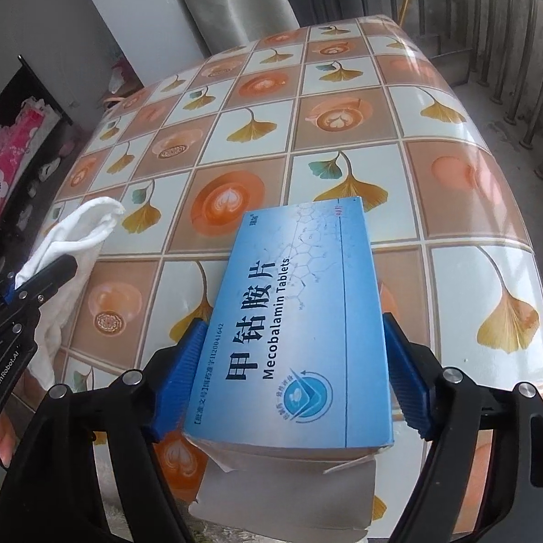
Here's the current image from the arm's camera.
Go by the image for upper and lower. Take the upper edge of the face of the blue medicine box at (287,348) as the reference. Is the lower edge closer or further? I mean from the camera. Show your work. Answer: Normal (right, down, forward): [-0.26, -0.68, -0.69]
Result: closer
